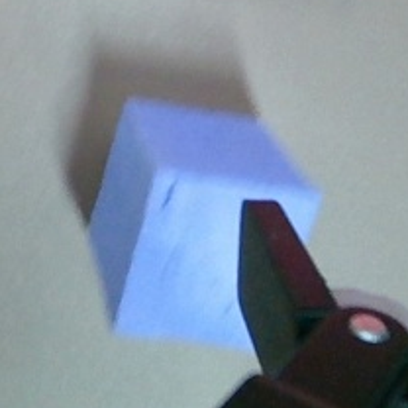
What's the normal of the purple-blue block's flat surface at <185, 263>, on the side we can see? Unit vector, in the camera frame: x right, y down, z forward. [0.24, 0.51, -0.82]
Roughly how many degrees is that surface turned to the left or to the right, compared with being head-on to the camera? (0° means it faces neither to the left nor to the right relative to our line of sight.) 15° right
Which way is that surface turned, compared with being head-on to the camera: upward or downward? down
